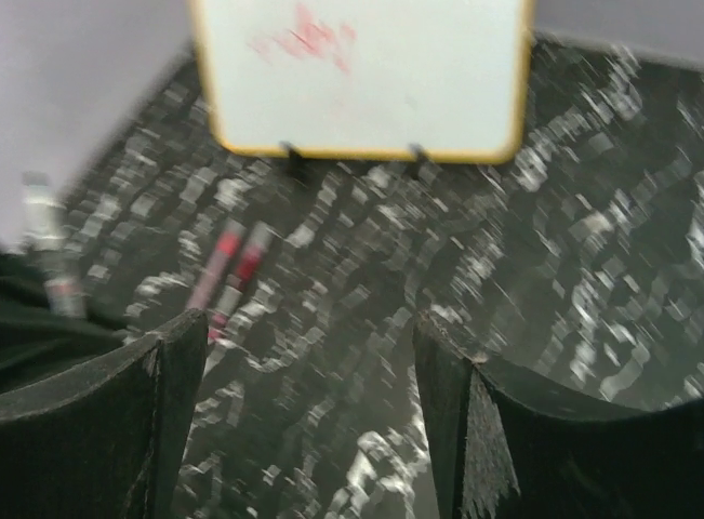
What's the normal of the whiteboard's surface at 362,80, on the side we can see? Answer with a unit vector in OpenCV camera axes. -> x=-0.34, y=0.44, z=-0.83
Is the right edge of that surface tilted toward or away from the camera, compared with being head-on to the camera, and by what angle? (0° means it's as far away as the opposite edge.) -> Toward the camera by 18°
